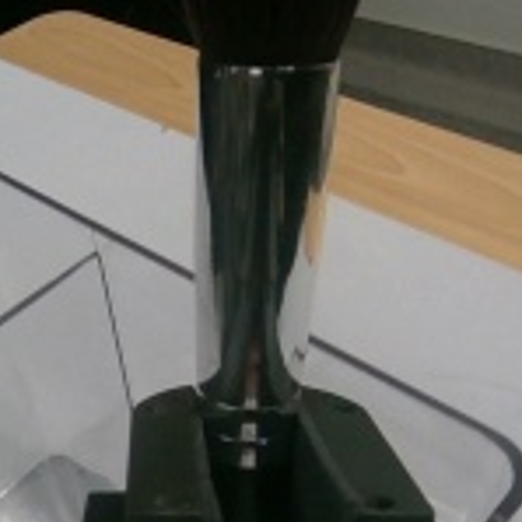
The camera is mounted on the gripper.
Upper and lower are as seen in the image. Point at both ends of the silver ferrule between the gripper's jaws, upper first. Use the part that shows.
x=271, y=62 and x=249, y=412
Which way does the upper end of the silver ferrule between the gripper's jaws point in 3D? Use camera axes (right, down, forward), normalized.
(0.05, -0.94, -0.33)
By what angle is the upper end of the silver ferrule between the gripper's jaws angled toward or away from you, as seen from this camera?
19 degrees toward
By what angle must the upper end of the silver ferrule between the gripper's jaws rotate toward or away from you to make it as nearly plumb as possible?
turn it 19 degrees toward me
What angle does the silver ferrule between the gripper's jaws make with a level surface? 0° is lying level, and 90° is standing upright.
70 degrees
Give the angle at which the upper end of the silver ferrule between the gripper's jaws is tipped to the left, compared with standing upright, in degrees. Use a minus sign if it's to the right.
-5
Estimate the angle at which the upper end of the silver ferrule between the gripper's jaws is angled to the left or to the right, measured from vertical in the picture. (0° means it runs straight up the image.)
4 degrees right
